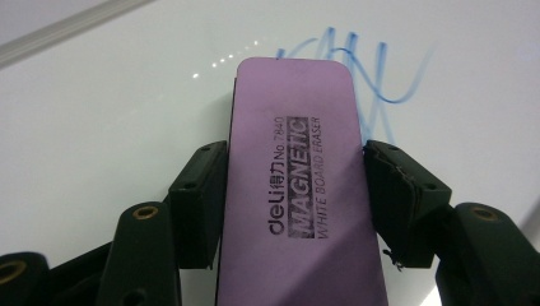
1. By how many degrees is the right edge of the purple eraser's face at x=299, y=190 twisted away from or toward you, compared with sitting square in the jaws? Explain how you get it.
Normal (right, down, forward): [0.04, -0.43, -0.90]
Line between the fingertips: [1.00, 0.00, 0.00]
Result: 2° away.
